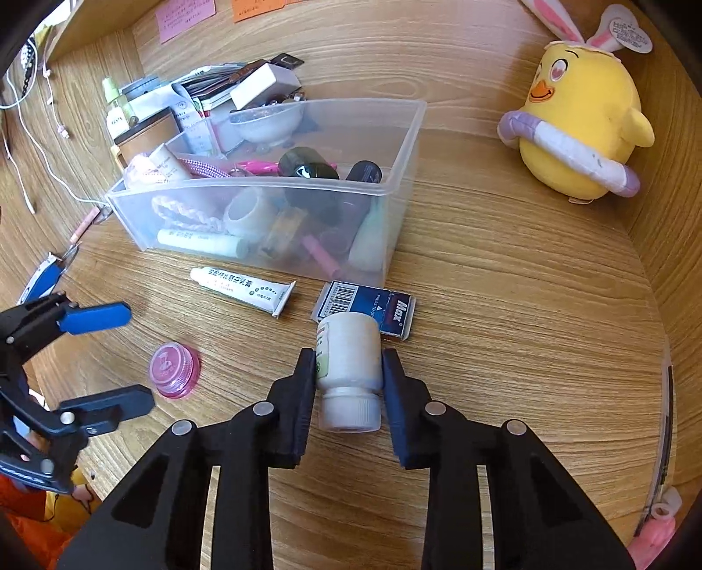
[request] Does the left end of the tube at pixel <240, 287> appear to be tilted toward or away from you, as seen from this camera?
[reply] away
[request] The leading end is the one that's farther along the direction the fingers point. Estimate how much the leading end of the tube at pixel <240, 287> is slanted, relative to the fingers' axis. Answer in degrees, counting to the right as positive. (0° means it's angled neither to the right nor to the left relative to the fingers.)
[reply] -73
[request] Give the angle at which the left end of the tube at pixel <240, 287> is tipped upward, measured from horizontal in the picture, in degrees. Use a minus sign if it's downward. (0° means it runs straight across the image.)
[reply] 18
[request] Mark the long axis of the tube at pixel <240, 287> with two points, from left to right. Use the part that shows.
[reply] <191, 270> and <289, 303>
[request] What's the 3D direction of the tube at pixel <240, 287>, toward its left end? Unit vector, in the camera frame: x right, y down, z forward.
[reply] (-0.94, -0.25, 0.22)
